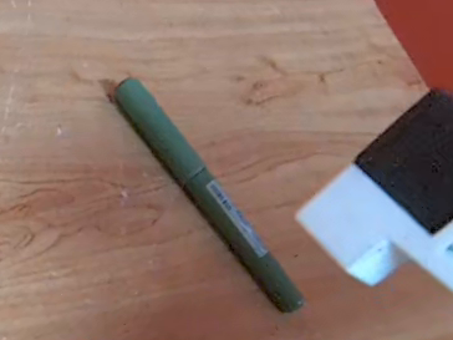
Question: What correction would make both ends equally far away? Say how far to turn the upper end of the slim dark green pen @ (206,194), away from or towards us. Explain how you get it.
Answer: Ends: upper (119,83); lower (296,309)
Axis, lower to upper (right, down, forward): (-0.61, -0.79, 0.02)
Result: Turn it 1° towards us.

